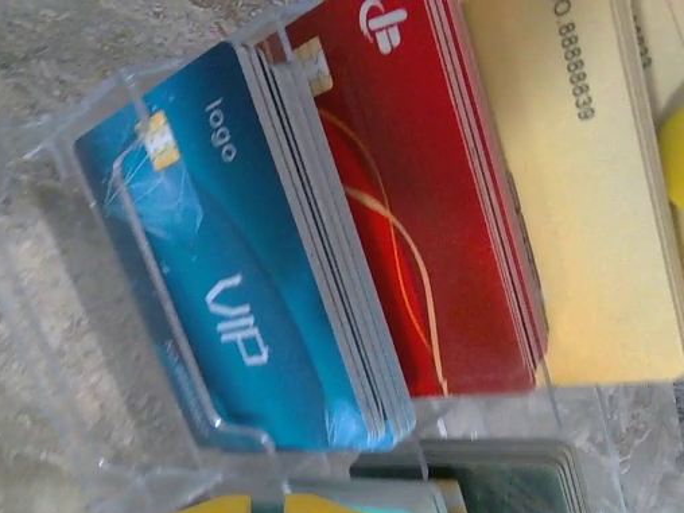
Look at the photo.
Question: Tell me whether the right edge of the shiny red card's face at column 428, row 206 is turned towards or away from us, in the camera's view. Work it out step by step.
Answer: Normal (right, down, forward): [-0.29, 0.19, -0.94]
Result: towards us

